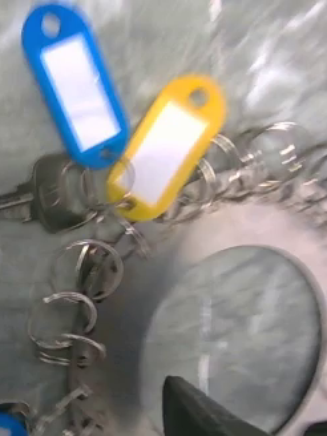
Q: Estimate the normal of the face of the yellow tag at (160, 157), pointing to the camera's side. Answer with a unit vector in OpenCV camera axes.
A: [0.12, -0.03, -0.99]
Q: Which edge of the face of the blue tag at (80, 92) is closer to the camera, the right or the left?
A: The left edge.
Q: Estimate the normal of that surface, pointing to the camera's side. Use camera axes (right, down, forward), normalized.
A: [0.50, 0.02, -0.87]
